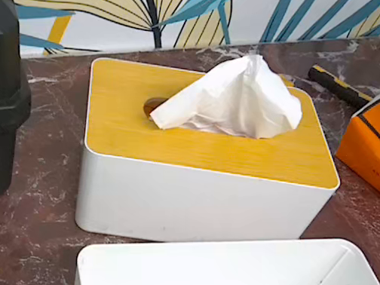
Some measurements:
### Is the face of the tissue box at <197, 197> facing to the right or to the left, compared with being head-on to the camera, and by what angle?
8° right

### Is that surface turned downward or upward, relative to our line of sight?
Down

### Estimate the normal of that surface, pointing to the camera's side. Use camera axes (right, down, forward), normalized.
[0.09, 0.68, -0.72]

